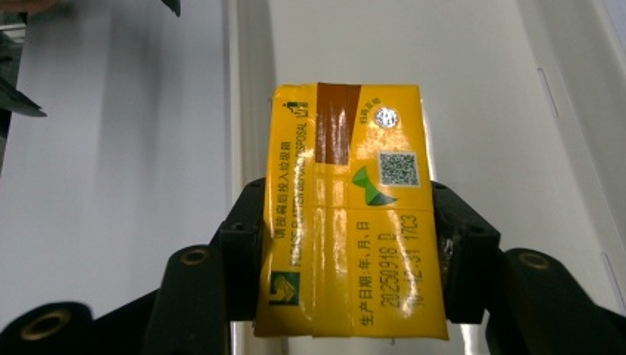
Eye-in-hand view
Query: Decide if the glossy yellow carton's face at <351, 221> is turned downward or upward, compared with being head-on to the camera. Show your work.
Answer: Normal (right, down, forward): [-0.02, -0.34, -0.94]
Result: up
